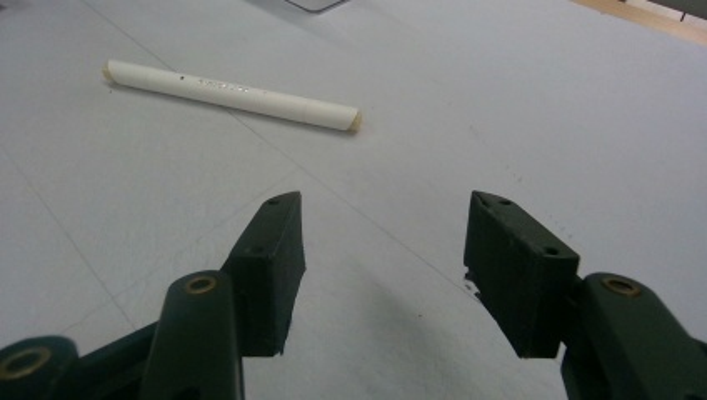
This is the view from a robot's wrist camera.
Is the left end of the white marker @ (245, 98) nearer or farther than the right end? farther
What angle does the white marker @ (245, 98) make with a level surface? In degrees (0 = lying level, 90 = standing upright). 0 deg
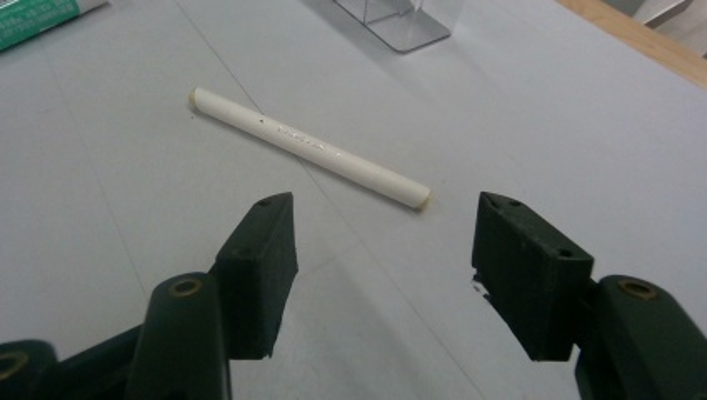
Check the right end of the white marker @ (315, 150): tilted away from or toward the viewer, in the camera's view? toward the viewer
